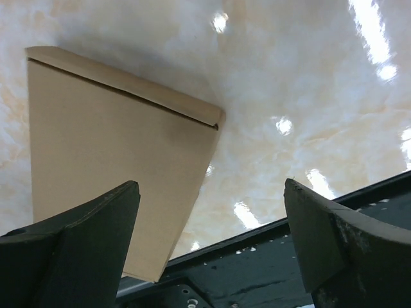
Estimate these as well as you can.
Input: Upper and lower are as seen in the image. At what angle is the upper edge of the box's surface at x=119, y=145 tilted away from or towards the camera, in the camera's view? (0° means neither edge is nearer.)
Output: 31° towards
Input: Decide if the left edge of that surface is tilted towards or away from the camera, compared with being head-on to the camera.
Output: Away
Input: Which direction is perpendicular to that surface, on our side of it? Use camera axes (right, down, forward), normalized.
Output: x=-0.11, y=0.50, z=-0.86
